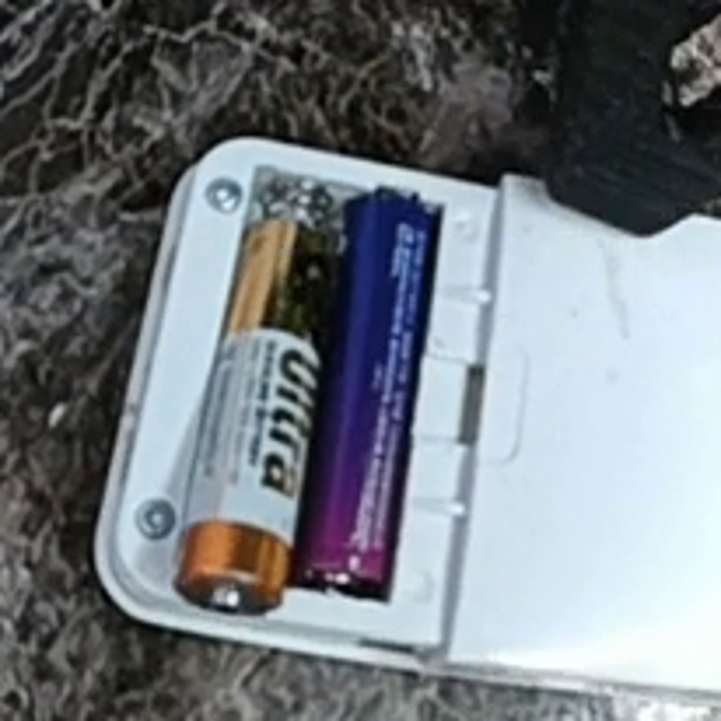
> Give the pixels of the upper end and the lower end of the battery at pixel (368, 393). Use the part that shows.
(399, 193) and (336, 592)
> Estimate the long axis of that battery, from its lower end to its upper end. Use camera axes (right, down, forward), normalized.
[0.15, -0.95, 0.27]
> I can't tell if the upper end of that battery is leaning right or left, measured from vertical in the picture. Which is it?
right
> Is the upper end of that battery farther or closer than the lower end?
farther
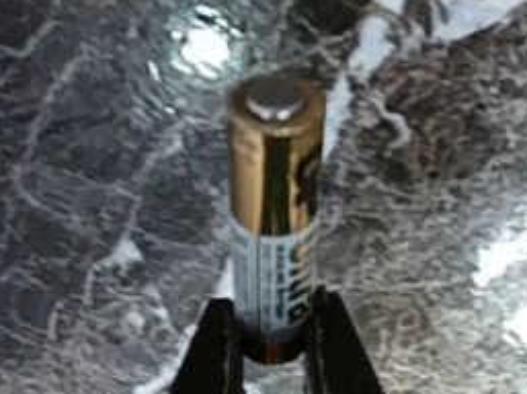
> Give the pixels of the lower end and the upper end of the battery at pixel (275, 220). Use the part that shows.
(268, 364) and (281, 76)
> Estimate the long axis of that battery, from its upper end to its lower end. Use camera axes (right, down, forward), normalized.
[-0.02, 0.76, 0.65]
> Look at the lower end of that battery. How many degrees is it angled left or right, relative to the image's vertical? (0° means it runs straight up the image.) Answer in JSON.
{"direction": "left", "degrees": 3}
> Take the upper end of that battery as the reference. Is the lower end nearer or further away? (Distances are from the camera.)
further away
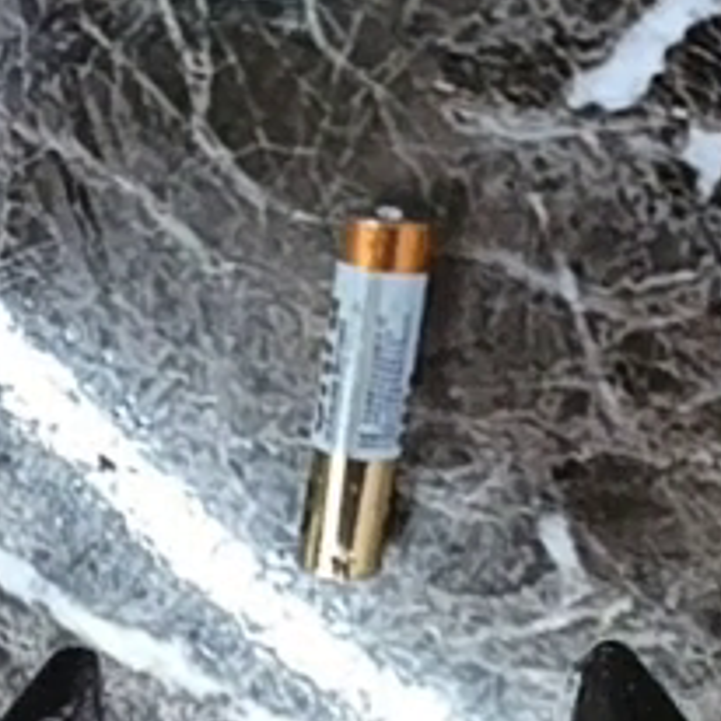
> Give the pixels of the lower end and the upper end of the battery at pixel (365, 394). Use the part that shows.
(336, 580) and (393, 207)
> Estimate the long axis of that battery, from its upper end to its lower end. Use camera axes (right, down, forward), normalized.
[-0.14, 0.96, 0.23]
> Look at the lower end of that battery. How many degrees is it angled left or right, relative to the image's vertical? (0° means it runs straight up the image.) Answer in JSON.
{"direction": "left", "degrees": 9}
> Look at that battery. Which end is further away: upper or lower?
the lower end
